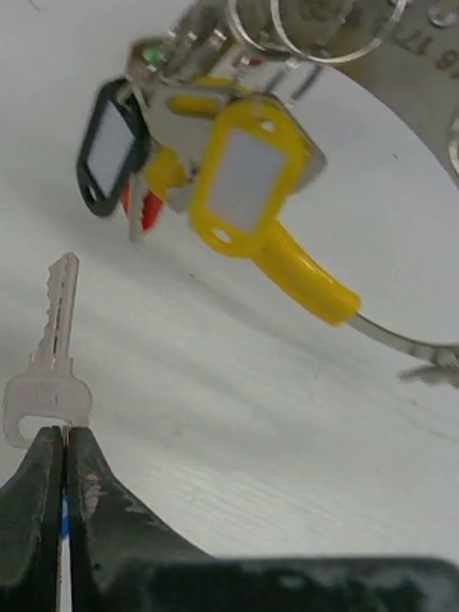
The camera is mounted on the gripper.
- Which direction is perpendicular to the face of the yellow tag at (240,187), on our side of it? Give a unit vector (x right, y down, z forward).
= (-0.45, 0.50, -0.74)
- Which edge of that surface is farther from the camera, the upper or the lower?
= The lower edge
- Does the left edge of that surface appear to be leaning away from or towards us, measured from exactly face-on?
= Away from us
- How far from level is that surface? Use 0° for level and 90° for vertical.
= 73 deg
